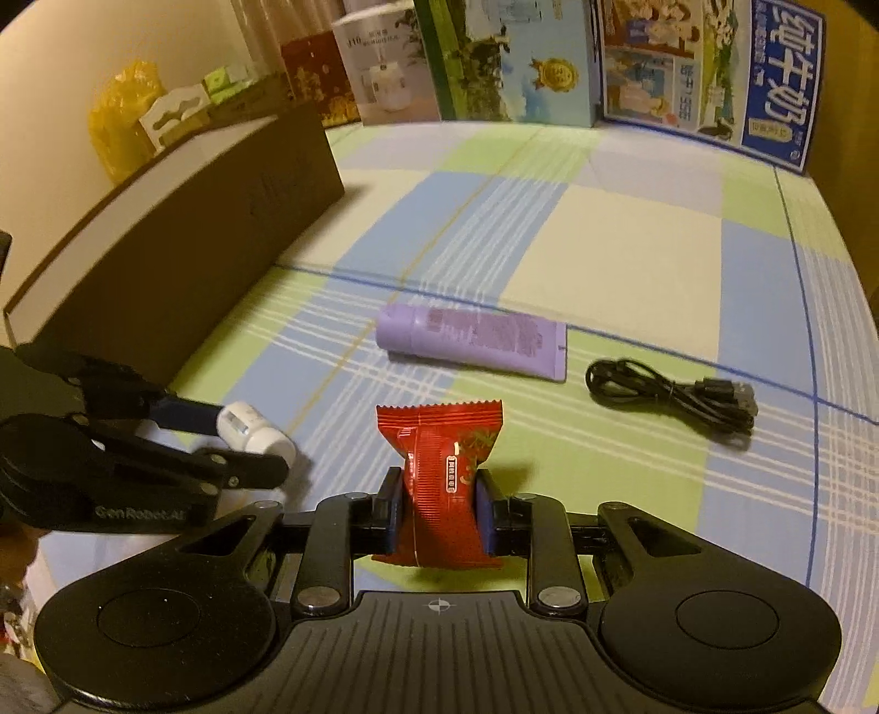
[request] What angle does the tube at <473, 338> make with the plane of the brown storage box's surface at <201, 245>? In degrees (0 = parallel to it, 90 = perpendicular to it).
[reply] 70 deg
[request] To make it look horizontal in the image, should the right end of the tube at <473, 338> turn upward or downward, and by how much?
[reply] turn it up by 8 deg
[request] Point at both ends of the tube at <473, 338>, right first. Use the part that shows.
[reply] <569, 352> and <376, 326>
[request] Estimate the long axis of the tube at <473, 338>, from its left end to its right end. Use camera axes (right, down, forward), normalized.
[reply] x=0.99, y=0.13, z=-0.07
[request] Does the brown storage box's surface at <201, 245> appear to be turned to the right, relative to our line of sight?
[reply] yes
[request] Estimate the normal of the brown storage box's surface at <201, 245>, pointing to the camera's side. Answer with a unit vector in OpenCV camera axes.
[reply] x=0.89, y=0.27, z=-0.37
